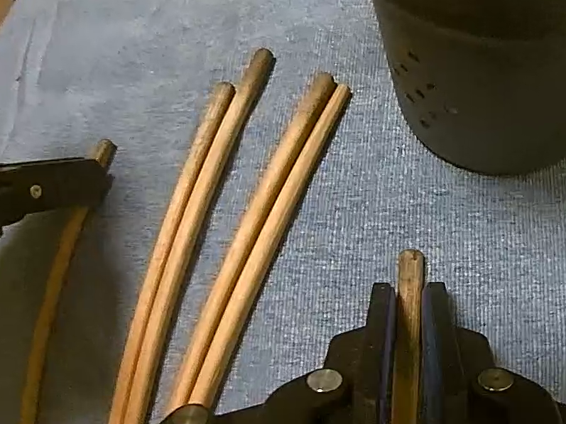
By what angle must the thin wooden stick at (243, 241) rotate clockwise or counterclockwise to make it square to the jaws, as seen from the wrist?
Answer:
turn it CCW by 25 degrees
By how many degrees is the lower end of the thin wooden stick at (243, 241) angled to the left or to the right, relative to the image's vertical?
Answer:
left by 25 degrees
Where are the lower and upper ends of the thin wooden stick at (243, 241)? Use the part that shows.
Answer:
(173, 412) and (328, 74)
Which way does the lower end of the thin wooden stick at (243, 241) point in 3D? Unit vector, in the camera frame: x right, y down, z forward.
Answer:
[-0.43, 0.89, -0.14]
